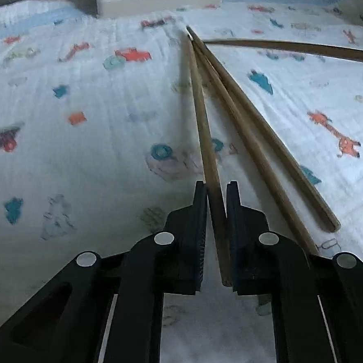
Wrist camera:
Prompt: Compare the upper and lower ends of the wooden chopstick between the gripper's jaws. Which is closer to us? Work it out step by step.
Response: Ends: upper 190,40; lower 230,286
Axis, lower to upper (right, down, forward): (-0.07, -0.85, 0.52)
Result: The lower end

